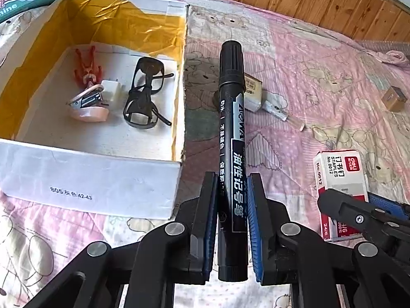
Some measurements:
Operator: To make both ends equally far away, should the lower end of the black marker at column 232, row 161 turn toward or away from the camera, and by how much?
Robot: turn it 21° away from the camera
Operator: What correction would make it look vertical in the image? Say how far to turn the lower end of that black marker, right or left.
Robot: 0°
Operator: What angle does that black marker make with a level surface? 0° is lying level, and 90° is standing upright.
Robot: 16°
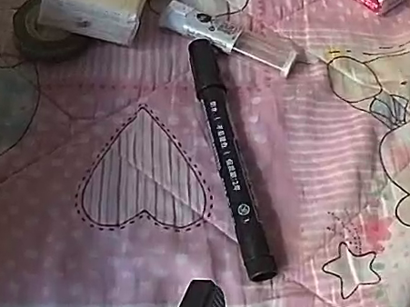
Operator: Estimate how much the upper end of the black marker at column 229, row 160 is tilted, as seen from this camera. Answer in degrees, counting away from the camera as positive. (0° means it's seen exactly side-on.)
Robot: 28
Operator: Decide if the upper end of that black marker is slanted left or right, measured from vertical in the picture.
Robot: left
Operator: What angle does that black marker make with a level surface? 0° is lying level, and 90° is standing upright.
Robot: 0°
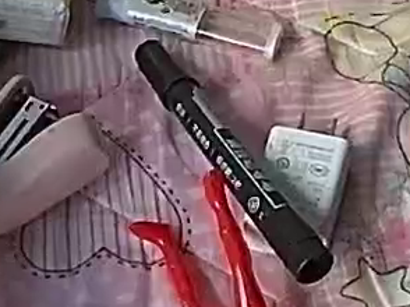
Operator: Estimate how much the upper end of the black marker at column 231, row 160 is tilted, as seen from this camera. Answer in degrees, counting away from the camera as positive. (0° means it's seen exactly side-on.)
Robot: 43
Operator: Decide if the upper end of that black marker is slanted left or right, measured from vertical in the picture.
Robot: left
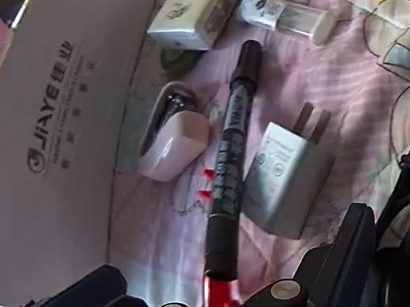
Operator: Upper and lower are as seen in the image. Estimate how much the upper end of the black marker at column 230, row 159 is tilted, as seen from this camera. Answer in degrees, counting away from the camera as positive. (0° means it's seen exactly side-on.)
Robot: 41
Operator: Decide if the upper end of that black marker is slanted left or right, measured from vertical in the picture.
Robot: right
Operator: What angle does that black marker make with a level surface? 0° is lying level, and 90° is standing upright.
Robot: 15°
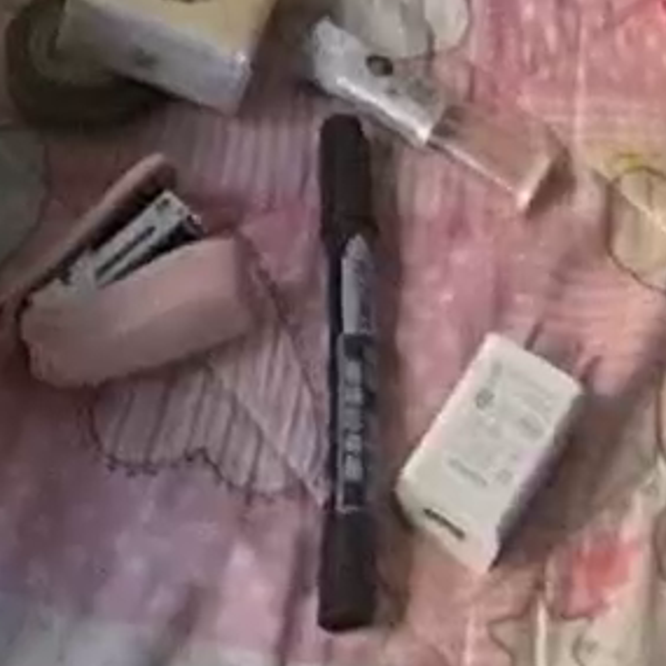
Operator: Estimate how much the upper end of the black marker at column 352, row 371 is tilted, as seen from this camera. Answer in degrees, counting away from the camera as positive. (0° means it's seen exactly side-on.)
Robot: 31
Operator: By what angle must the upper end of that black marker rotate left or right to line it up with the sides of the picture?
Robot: 0°
